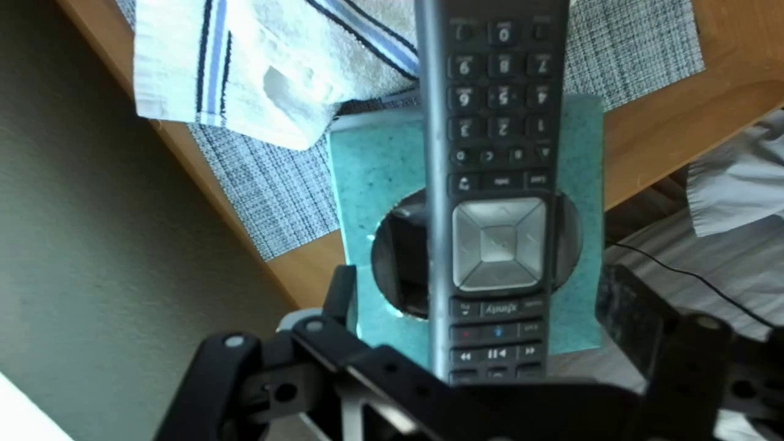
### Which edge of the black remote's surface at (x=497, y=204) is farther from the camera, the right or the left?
The right edge

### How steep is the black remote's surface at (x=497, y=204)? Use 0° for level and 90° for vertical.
3 deg

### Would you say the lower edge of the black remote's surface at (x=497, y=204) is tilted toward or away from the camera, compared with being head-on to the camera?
Away

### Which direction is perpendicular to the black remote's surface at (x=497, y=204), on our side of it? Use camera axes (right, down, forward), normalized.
x=0.08, y=0.31, z=-0.95

